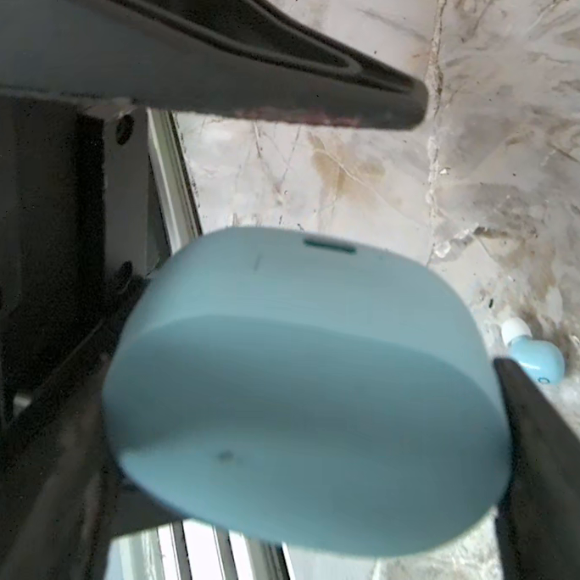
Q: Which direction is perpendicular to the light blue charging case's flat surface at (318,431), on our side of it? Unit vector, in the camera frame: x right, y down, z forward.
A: (-0.10, 0.60, -0.79)
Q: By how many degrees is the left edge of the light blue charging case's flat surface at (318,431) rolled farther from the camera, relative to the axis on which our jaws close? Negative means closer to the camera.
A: 5
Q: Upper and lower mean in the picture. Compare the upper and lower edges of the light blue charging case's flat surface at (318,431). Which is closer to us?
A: upper
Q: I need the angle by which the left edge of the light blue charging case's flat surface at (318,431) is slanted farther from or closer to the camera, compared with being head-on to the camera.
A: 5 deg farther
